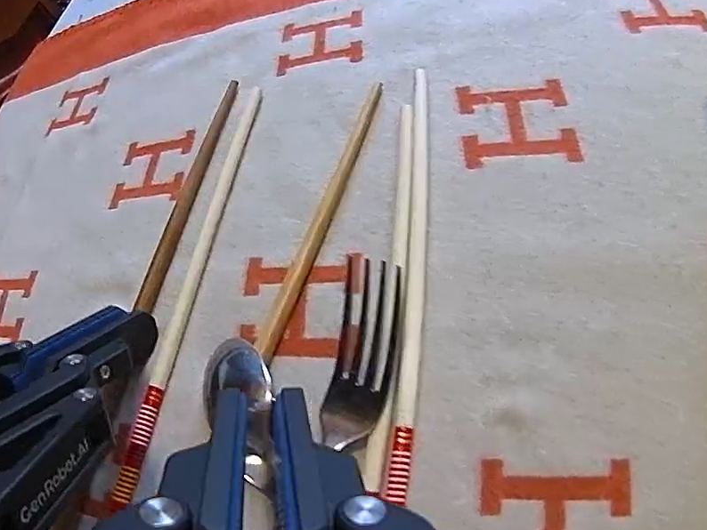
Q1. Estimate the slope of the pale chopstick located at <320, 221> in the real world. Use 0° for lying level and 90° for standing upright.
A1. 0 degrees

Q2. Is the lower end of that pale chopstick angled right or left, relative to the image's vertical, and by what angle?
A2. Left by 24 degrees

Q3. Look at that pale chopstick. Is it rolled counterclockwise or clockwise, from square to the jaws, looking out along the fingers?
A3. Clockwise

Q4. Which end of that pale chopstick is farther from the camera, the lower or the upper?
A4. The upper end

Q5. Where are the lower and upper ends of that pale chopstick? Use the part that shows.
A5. <258, 359> and <380, 83>

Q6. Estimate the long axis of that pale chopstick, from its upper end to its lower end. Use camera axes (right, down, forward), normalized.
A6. (-0.35, 0.86, -0.37)

